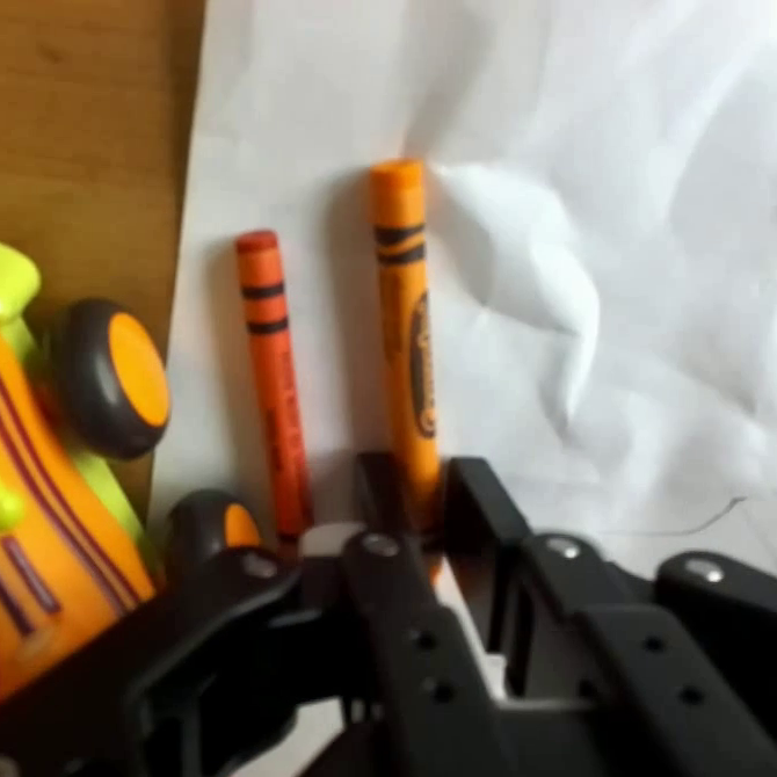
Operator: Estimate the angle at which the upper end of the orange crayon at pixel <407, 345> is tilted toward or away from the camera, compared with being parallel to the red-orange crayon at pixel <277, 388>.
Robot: 0°
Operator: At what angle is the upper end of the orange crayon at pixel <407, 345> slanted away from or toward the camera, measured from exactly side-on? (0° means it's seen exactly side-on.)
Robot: 23° toward
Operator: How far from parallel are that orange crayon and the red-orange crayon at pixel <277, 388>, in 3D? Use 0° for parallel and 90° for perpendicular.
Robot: 1°
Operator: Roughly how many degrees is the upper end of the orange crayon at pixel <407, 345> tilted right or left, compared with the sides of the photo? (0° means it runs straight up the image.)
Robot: 4° left
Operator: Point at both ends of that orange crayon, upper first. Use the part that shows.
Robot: <394, 160> and <420, 525>
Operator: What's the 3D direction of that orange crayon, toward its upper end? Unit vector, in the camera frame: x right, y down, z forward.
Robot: [-0.08, -0.90, -0.42]
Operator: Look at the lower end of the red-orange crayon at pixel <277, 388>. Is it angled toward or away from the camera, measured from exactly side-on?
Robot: away
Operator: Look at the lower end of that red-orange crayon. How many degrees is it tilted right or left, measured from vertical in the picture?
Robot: 8° right
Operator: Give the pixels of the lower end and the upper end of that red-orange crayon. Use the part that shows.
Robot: <298, 543> and <256, 231>
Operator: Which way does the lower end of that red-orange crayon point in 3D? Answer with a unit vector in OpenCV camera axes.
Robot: [0.06, 0.90, 0.43]
